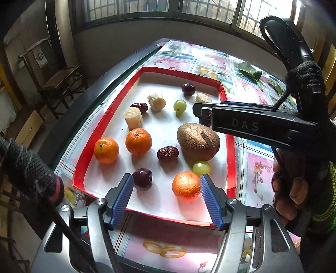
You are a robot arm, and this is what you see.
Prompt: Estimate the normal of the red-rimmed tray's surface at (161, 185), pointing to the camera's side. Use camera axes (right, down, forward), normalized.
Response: x=0.09, y=-0.56, z=-0.82

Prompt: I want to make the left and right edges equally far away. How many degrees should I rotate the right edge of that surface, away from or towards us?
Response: Turn it 3° towards us.

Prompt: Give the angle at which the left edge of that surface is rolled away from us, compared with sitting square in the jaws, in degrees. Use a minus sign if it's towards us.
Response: -4

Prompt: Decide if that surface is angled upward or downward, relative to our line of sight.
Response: Upward.

